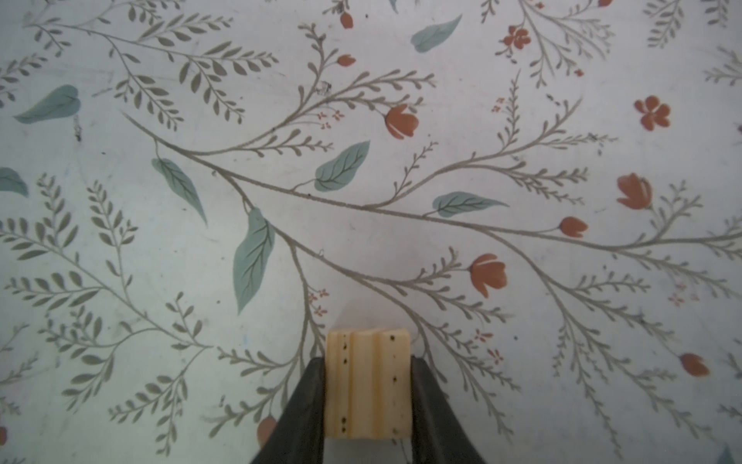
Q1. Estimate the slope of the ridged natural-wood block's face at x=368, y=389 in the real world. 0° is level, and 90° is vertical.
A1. 2°

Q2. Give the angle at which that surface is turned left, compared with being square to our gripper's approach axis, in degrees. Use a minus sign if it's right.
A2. 1

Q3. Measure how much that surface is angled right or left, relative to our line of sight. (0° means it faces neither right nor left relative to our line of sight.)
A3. 1° left

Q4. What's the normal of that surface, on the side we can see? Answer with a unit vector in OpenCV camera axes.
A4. (0.00, -0.24, -0.97)

